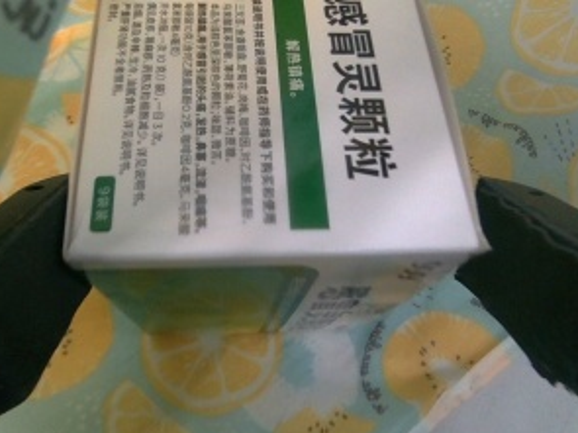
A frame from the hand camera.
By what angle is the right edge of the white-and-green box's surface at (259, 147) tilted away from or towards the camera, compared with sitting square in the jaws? 2° away from the camera
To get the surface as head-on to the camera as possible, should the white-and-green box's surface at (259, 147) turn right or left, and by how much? Turn it 3° left
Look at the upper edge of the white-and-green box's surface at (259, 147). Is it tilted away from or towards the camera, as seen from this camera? Away from the camera
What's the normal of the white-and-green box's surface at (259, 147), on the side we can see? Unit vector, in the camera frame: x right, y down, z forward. (0.12, -0.36, -0.93)
